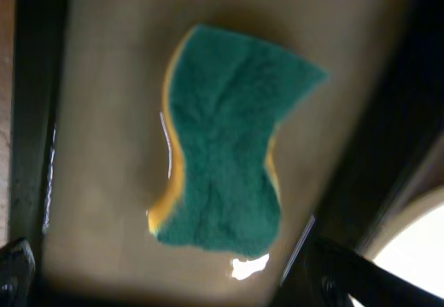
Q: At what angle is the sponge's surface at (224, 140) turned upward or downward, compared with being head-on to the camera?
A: 18 degrees down
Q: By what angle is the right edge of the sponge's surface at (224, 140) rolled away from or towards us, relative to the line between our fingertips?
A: 1 degree away
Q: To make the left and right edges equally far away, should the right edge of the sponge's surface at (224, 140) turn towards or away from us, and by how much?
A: Turn it 12 degrees towards us
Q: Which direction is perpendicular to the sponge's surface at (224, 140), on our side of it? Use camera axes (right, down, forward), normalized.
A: [0.19, 0.35, -0.92]
